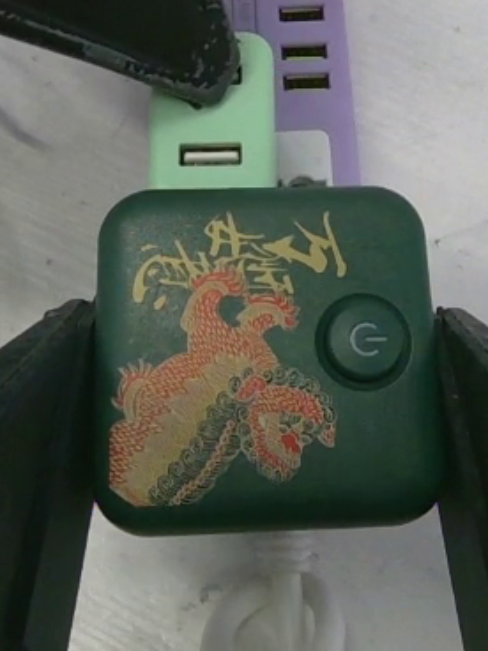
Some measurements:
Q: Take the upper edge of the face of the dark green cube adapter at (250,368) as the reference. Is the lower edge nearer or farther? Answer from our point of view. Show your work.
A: Normal (right, down, forward): x=-0.03, y=-0.20, z=-0.98
Result: Nearer
